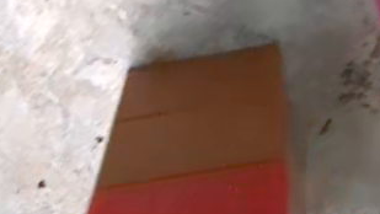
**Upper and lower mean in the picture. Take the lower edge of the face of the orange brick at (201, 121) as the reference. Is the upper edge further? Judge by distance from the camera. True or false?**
True

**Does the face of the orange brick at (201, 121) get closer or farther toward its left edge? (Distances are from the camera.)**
Farther

